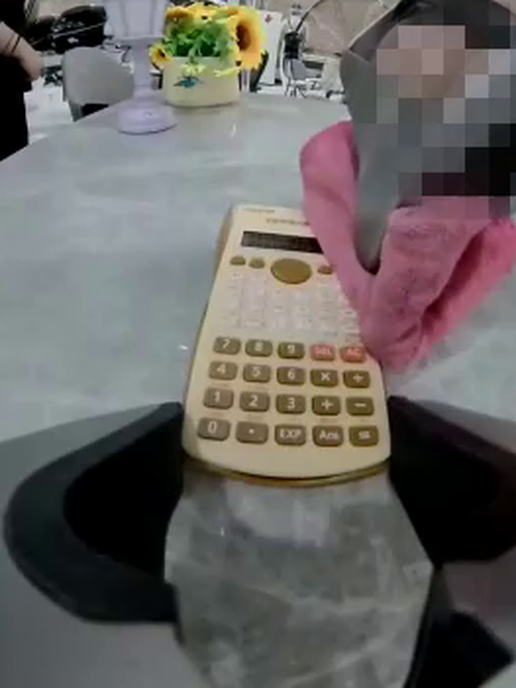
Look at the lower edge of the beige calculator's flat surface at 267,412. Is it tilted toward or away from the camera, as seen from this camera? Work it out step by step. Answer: Normal (right, down, forward): (0.05, -0.55, -0.84)
Result: toward
